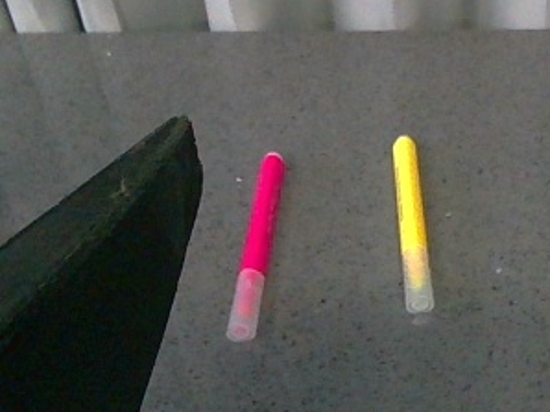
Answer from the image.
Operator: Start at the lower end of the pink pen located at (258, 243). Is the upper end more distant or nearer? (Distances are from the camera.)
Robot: More distant.
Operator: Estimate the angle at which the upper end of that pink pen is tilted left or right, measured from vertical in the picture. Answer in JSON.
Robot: {"direction": "right", "degrees": 11}
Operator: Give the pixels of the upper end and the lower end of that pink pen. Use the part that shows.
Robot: (276, 152) and (239, 341)
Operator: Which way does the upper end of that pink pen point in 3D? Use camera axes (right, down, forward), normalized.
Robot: x=0.12, y=-0.76, z=0.64
